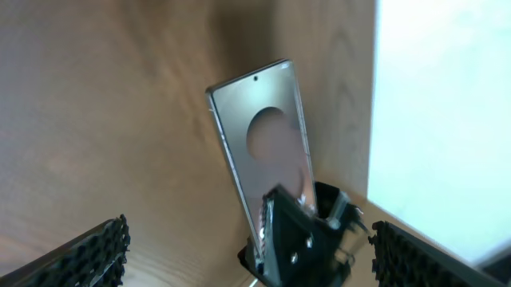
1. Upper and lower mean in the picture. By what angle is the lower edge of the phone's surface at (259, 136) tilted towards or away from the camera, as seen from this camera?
away by 11 degrees
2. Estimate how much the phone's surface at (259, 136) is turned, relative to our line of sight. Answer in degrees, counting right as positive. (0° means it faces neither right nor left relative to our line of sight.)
38
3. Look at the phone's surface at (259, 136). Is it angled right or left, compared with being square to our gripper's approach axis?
right
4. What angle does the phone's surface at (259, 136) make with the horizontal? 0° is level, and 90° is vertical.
21 degrees
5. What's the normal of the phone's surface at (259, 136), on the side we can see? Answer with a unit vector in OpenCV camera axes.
(0.60, 0.18, -0.78)
